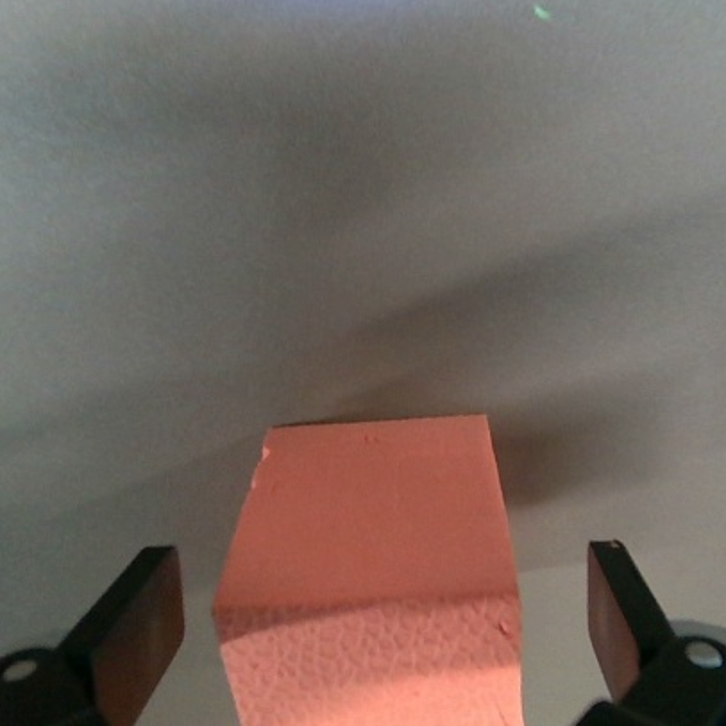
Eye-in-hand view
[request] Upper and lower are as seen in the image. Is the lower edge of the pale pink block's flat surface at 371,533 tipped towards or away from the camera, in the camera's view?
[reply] Towards.
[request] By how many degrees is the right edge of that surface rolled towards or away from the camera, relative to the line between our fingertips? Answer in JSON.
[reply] {"direction": "towards", "degrees": 2}
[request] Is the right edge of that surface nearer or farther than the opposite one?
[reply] Nearer.
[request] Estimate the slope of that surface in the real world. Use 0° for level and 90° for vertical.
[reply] 88 degrees.
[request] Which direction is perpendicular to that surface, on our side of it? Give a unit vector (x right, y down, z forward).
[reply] [-0.09, -0.89, -0.45]
